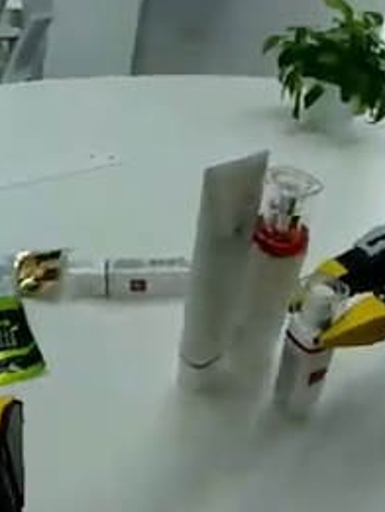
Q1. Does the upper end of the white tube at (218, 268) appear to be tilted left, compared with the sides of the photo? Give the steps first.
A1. Ends: upper (240, 147); lower (197, 389)
Result: no

